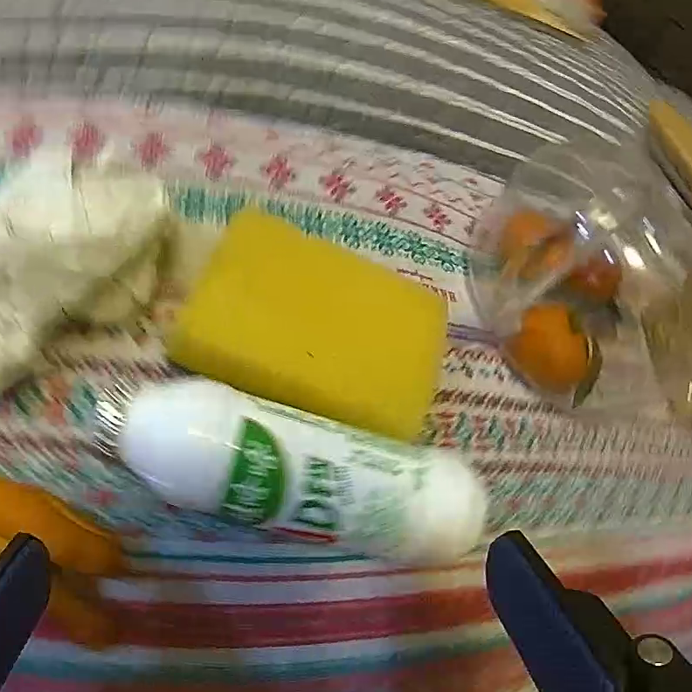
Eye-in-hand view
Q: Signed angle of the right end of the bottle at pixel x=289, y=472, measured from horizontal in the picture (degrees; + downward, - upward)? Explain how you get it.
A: Ends: right x=483, y=526; left x=96, y=411
Result: 17
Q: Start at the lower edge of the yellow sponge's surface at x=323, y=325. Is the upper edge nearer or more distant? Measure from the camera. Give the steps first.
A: Normal (right, down, forward): [0.35, -0.45, -0.82]
Result: More distant.
